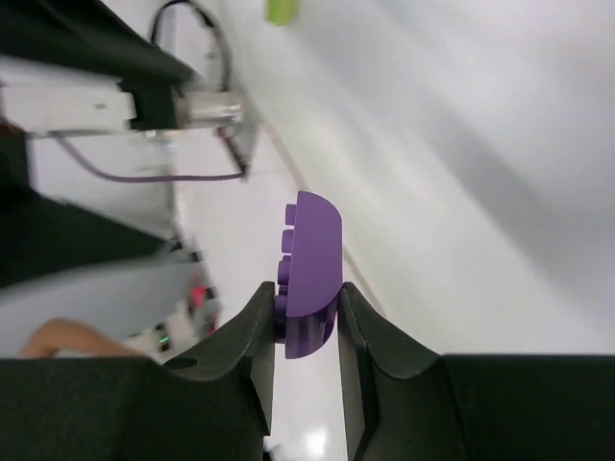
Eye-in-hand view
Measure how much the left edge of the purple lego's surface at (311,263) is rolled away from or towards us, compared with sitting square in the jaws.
7° towards
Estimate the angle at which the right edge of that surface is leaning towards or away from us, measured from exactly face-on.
8° away
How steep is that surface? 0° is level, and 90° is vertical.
80°
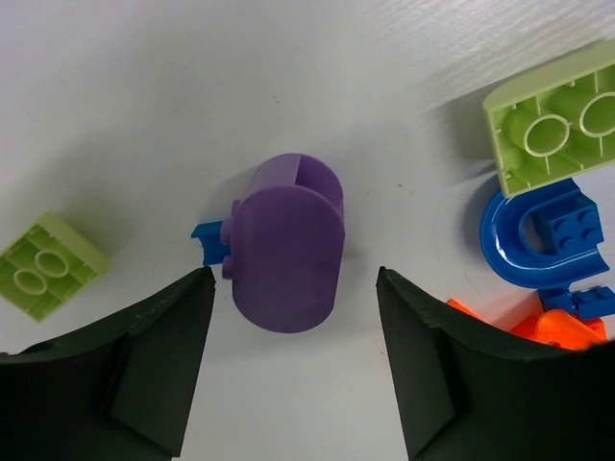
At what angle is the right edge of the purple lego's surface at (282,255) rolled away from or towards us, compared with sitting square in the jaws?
5° towards
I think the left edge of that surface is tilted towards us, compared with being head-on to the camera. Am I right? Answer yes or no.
no
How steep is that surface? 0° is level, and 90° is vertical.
1°
